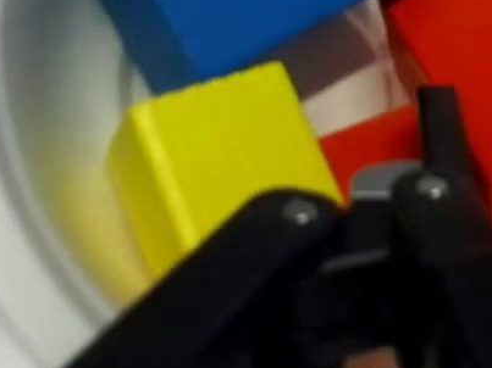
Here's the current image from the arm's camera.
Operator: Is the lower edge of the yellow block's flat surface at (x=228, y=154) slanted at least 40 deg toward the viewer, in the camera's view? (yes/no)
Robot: No
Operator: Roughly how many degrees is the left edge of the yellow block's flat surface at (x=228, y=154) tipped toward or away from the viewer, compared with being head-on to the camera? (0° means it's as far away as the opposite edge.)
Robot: Toward by 15 deg
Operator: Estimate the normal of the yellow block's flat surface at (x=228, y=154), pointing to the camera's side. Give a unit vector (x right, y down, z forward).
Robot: [0.26, -0.27, -0.93]
